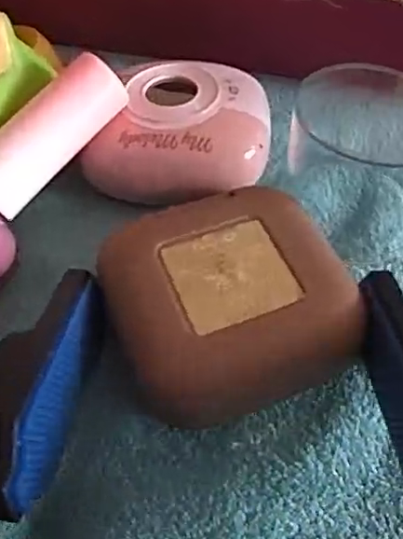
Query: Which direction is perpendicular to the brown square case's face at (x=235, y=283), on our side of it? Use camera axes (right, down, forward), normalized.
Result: x=-0.04, y=-0.57, z=-0.82
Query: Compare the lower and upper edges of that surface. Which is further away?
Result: The upper edge.
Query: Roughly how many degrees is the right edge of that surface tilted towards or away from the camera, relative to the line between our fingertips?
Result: Towards the camera by 1 degree.
